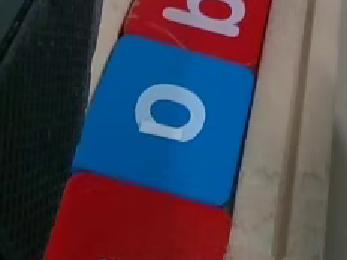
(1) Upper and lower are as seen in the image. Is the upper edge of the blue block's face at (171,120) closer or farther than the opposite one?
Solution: Farther.
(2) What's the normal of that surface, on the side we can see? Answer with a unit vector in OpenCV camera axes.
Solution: [0.10, -0.44, -0.89]
